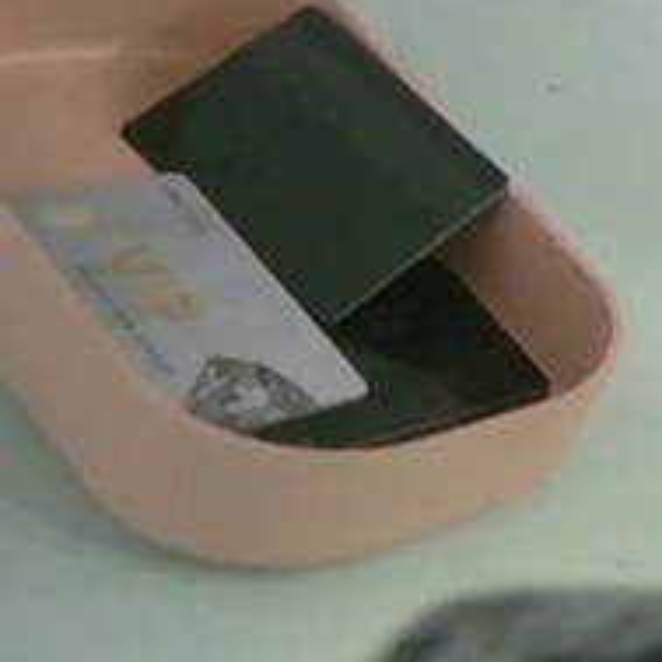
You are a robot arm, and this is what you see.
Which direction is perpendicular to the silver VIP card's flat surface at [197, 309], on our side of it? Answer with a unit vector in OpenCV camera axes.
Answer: x=0.20, y=-0.72, z=-0.67
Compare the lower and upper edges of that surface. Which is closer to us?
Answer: Lower.
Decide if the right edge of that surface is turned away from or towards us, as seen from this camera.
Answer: Away.
